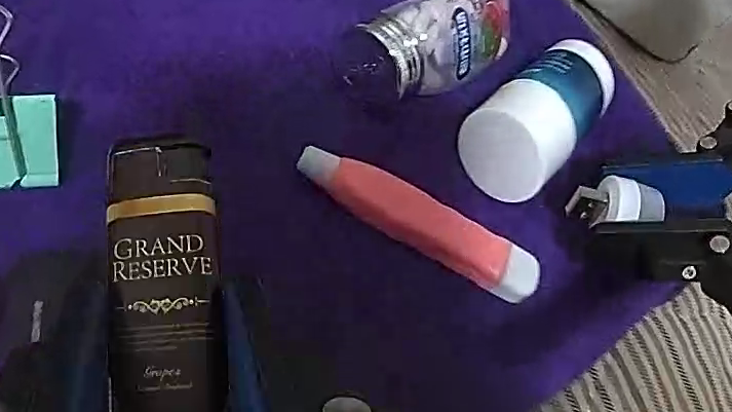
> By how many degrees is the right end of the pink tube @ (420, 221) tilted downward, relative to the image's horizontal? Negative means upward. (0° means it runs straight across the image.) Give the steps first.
Ends: right (537, 287); left (301, 155)
Result: 29
